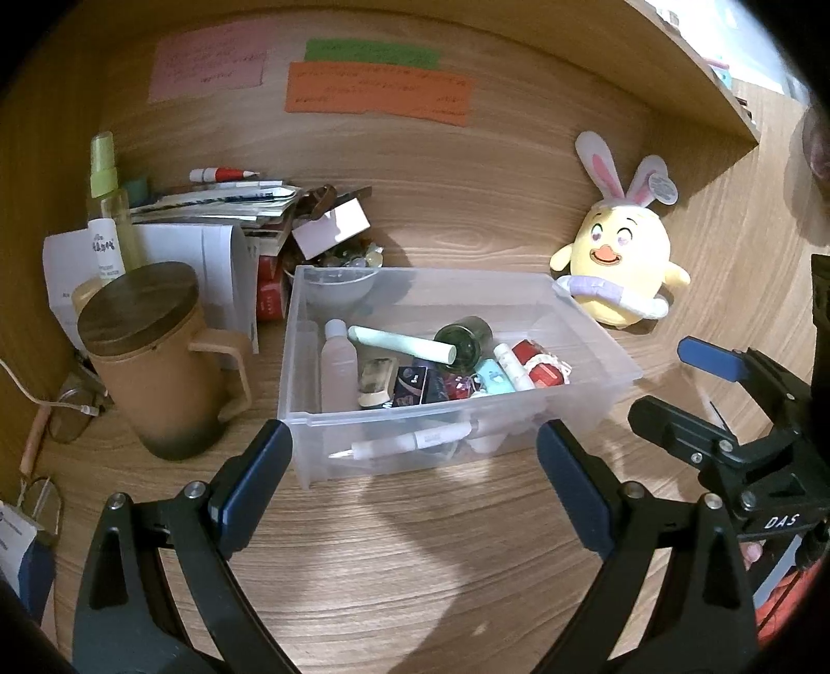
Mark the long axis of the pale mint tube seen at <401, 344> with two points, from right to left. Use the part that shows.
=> <455, 356> and <347, 331>
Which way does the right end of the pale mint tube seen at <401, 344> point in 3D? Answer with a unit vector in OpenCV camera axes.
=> (0.87, 0.18, -0.46)
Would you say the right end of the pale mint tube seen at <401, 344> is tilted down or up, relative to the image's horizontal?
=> Down
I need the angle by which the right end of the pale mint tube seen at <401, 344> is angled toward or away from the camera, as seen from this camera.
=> Toward by 31 deg
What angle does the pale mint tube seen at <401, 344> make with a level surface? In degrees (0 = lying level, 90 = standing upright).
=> 14 deg
